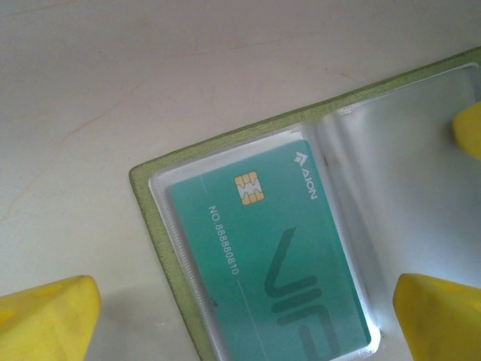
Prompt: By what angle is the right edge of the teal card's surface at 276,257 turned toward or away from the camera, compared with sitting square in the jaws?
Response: 6 degrees away

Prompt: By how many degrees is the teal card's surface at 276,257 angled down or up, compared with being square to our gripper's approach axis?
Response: 23 degrees up

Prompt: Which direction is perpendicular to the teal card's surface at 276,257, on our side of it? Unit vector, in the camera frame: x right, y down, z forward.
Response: (0.08, 0.04, -1.00)

